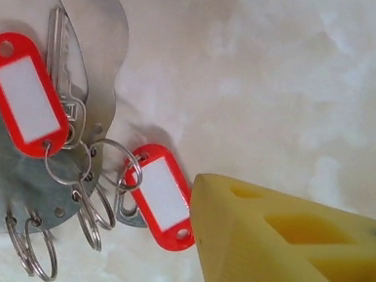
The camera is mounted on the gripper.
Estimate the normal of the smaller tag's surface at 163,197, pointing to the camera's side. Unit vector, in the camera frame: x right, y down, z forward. [0.41, 0.32, -0.86]
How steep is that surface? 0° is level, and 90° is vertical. 5 degrees
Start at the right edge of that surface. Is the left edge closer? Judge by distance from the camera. Yes
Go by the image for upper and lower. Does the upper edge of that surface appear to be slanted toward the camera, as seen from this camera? Yes
